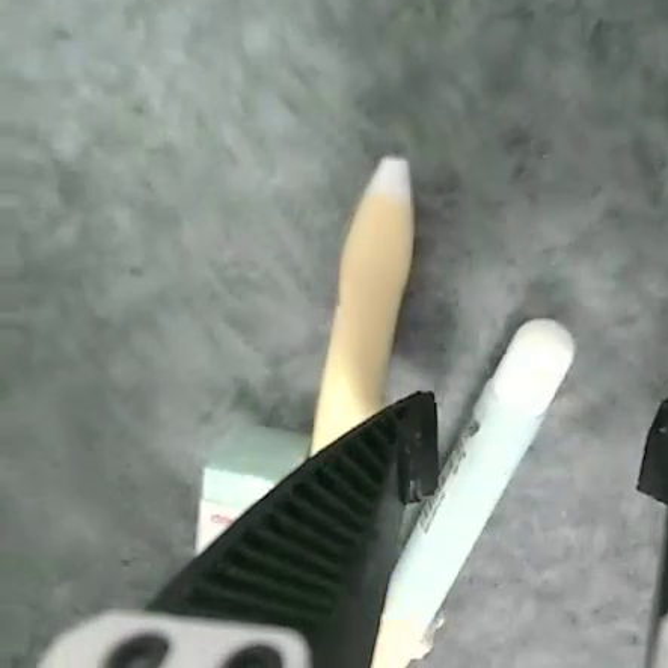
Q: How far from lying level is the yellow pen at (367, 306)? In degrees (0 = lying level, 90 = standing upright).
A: 0°.
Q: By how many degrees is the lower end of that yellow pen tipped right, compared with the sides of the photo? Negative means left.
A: -10
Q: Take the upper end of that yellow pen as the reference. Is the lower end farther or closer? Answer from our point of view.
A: Farther.
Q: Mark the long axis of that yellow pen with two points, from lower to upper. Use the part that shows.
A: (339, 457) and (394, 157)
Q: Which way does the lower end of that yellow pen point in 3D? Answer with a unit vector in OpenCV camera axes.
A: (-0.14, 0.89, 0.43)
